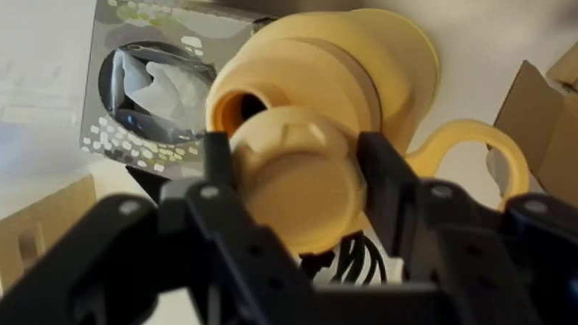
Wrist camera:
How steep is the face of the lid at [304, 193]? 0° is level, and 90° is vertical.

19 deg.

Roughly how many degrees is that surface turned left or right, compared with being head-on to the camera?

Right by 7 deg.

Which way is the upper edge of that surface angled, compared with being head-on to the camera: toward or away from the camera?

Toward the camera.

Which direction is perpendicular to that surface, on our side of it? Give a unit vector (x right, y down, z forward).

x=0.09, y=0.20, z=-0.98

